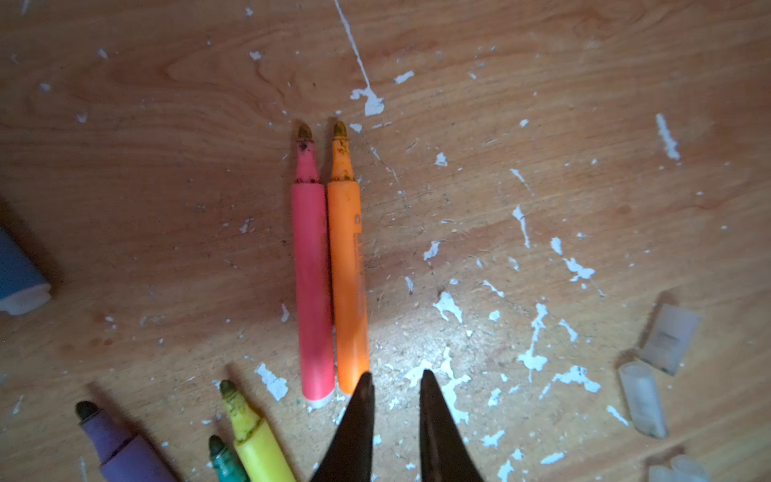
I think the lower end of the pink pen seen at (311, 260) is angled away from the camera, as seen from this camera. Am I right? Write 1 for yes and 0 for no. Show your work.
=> Ends: lower (318, 408); upper (305, 124)
Axis, upper to lower (right, down, forward): x=0.04, y=1.00, z=0.08
Result: 1
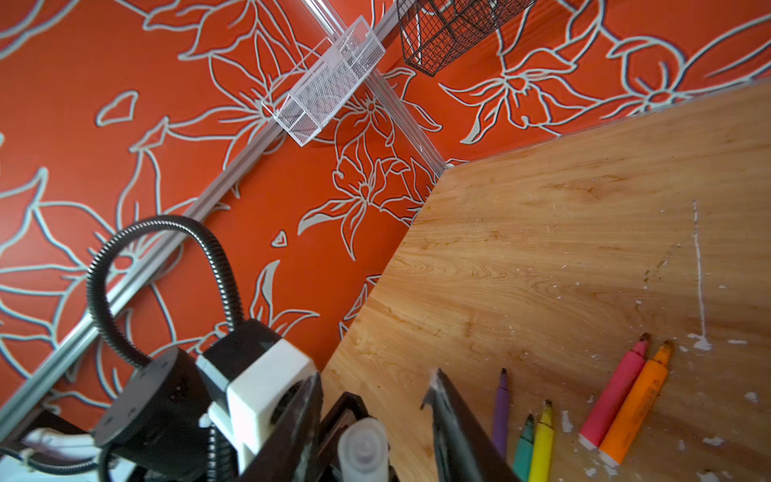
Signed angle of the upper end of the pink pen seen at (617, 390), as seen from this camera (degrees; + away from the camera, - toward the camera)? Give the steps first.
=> Ends: upper (649, 333); lower (585, 447)
Axis, lower to upper (right, down, forward): x=0.63, y=-0.77, z=0.14
Result: 12
